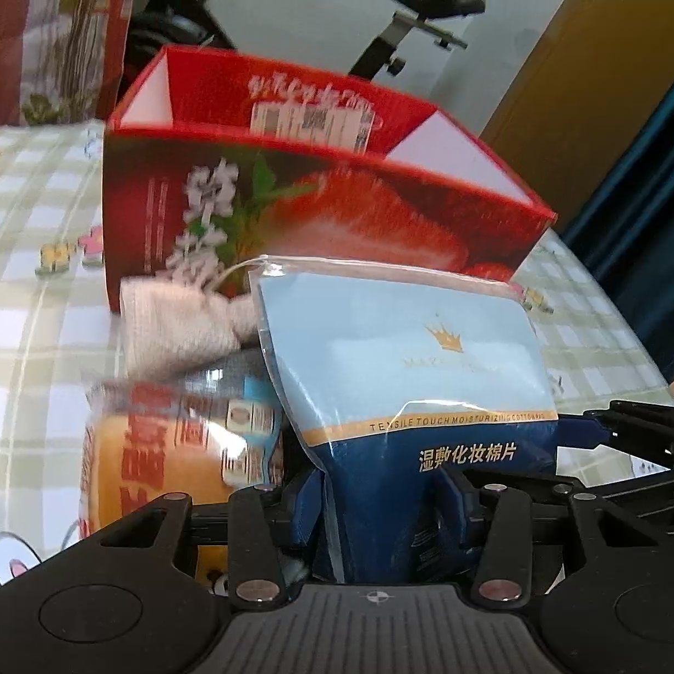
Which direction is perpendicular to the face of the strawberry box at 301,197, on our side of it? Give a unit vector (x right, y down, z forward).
(0.24, 0.75, -0.61)
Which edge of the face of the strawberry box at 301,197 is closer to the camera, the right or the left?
left
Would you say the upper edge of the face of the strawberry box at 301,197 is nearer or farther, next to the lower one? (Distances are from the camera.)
nearer
